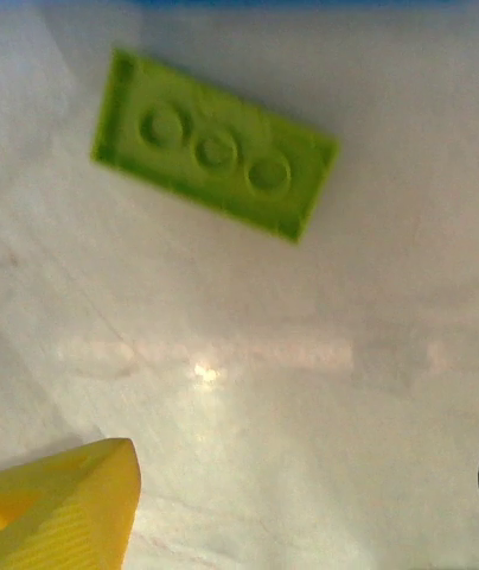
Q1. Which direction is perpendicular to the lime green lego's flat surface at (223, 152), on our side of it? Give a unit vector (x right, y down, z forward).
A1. [-0.15, 0.34, -0.93]

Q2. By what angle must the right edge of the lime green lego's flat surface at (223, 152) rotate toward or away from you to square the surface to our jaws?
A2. turn it away from me by 1 deg

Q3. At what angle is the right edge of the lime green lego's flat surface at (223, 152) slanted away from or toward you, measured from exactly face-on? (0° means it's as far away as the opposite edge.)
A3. toward by 11 deg

